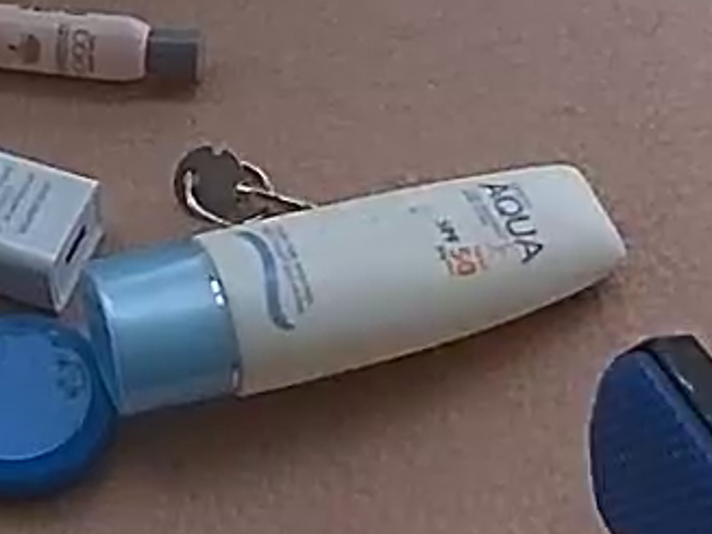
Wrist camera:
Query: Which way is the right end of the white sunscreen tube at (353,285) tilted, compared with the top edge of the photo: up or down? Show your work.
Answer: Ends: right (613,210); left (89,350)
Result: Up.
